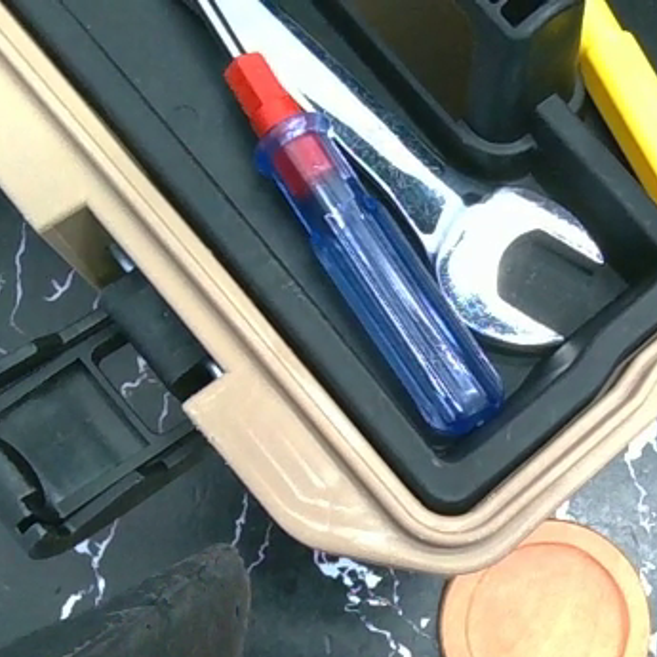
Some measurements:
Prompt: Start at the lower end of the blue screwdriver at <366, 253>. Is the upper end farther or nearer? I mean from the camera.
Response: Farther.

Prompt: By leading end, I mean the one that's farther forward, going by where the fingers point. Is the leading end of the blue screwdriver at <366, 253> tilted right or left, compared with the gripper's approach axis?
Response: Left.

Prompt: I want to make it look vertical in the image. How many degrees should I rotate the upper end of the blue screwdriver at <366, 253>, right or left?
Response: Turn it 33 degrees right.

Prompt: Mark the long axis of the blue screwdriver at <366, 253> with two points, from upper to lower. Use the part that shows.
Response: <237, 57> and <479, 425>

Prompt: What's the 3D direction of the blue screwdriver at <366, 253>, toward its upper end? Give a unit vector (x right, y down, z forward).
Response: x=-0.51, y=-0.80, z=0.32

